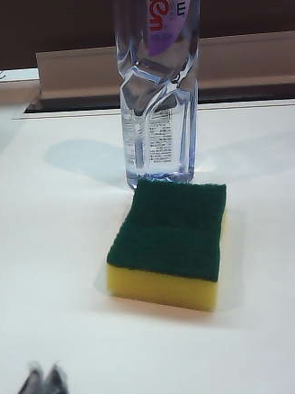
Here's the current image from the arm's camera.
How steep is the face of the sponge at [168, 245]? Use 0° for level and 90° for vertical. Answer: 1 degree
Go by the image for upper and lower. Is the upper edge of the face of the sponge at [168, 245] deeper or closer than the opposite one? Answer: Deeper
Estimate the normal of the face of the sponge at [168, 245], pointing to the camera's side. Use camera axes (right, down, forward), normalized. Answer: [-0.02, -0.82, -0.57]
